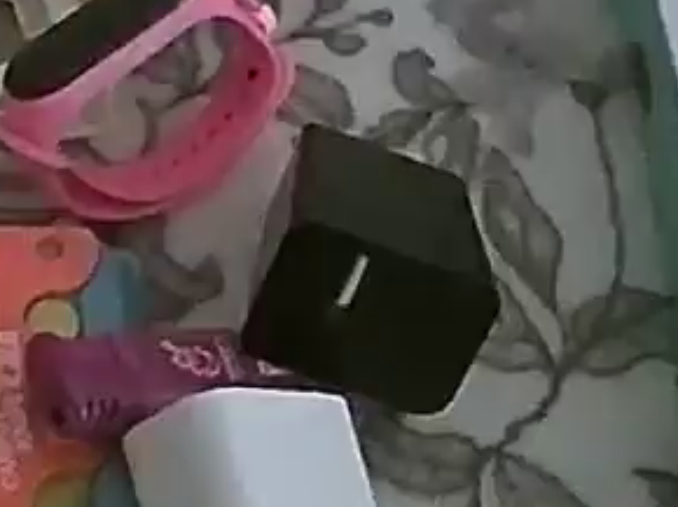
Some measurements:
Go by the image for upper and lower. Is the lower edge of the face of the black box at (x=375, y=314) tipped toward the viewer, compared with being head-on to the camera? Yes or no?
no
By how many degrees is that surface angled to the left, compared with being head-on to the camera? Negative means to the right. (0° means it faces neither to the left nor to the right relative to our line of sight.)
-2
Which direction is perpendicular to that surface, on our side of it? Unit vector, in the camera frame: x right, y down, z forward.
x=0.01, y=0.43, z=-0.90
